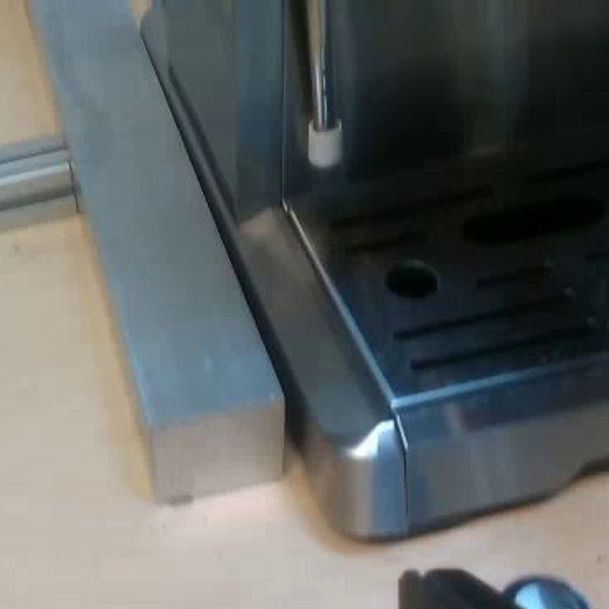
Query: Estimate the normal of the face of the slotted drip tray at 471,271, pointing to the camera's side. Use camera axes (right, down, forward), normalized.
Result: [0.01, -0.72, -0.70]
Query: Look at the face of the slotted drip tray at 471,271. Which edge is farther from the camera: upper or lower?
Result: the upper edge
